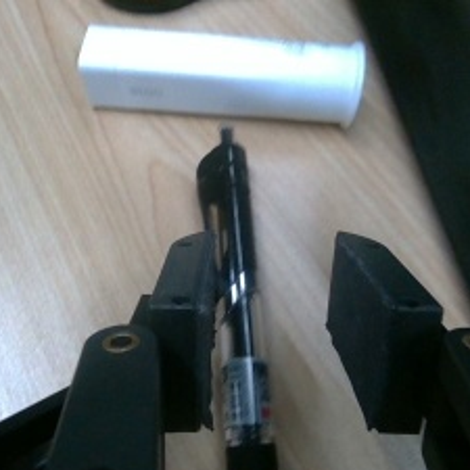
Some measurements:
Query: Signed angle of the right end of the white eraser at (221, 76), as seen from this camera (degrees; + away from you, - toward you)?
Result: -3
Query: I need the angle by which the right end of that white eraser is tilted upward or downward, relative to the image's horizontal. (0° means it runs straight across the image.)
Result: downward by 5 deg
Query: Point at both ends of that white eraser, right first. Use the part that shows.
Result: (362, 88) and (78, 64)
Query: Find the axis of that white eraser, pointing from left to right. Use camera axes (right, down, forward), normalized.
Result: (1.00, 0.09, 0.01)
